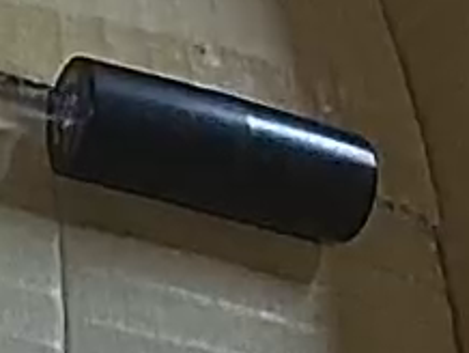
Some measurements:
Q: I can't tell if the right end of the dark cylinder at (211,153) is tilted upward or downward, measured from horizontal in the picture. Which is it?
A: downward
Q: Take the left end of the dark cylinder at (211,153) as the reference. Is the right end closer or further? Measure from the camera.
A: further
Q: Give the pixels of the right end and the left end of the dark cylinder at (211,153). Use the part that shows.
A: (373,205) and (46,106)
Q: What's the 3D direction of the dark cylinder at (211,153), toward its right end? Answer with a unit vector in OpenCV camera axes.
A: (0.86, 0.23, 0.46)
